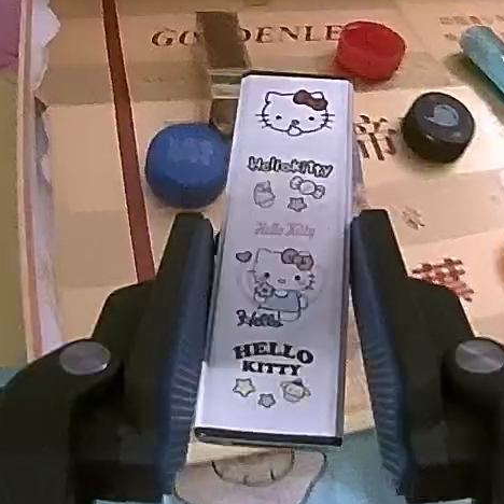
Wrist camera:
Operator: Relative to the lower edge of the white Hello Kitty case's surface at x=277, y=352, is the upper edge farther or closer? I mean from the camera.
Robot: farther
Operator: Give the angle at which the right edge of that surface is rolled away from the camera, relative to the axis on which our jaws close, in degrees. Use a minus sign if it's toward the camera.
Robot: 6
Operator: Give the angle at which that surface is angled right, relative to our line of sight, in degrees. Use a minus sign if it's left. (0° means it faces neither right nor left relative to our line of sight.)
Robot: 7
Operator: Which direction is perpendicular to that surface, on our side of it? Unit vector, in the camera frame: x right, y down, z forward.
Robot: [0.08, -0.32, -0.94]
